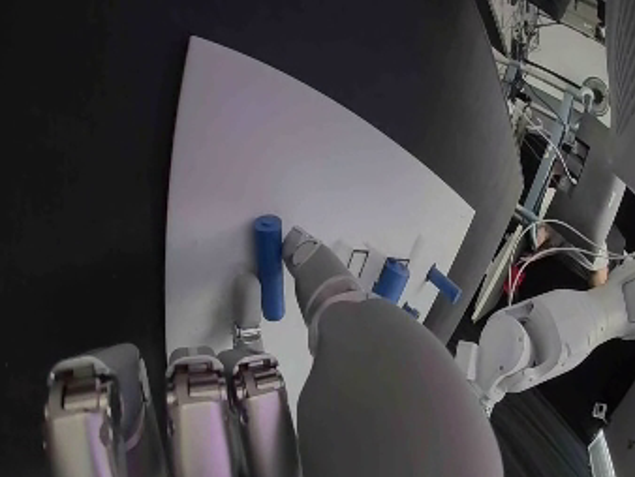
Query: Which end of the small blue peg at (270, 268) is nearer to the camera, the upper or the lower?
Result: the upper end
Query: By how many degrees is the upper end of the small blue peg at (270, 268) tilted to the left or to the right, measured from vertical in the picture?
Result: to the left by 6°
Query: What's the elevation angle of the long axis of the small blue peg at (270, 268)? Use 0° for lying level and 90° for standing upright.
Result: 1°
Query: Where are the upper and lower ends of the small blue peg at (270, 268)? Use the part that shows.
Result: (265, 215) and (276, 320)
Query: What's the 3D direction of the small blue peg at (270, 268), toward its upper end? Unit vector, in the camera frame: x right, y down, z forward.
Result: [0.01, -0.88, -0.48]
